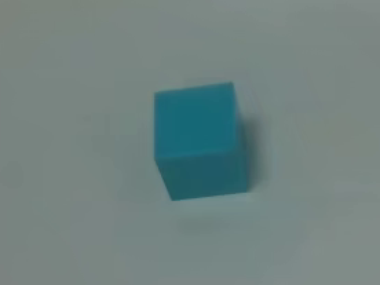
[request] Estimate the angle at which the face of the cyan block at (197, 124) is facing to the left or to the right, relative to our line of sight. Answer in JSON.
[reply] {"direction": "left", "degrees": 13}
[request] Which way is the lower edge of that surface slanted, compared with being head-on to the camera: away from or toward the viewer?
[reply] Toward.
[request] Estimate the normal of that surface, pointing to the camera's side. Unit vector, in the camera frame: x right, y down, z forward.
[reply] x=-0.18, y=-0.57, z=-0.80
